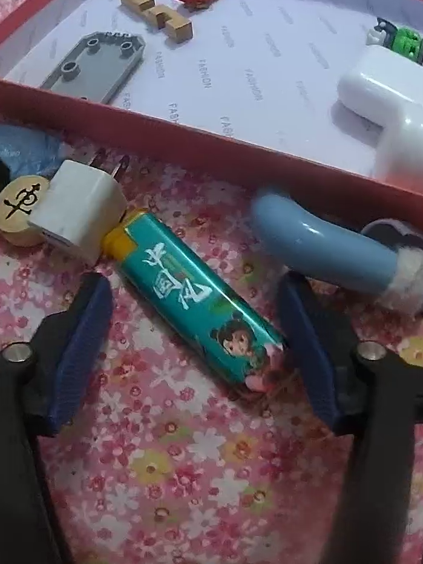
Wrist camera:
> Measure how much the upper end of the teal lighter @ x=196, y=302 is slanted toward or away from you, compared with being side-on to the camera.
away from me by 16 degrees
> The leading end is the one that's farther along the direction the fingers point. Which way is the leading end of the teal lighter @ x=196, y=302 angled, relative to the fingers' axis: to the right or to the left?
to the left
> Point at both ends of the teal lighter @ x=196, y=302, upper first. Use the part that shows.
x=122, y=217 and x=275, y=384
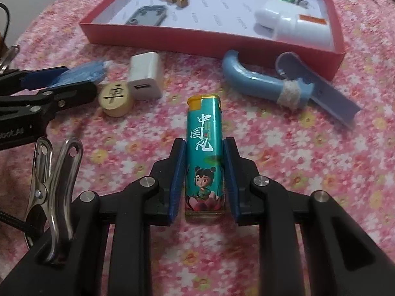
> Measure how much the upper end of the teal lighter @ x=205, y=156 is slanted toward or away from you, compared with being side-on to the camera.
away from me by 18 degrees
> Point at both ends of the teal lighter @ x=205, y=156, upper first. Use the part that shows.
x=204, y=94 and x=205, y=217
